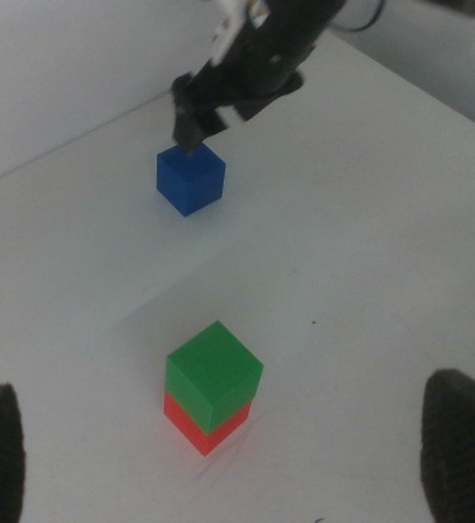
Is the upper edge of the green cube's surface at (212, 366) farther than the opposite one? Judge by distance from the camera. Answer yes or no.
yes
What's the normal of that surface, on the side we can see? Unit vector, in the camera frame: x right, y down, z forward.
[0.07, -0.56, -0.82]
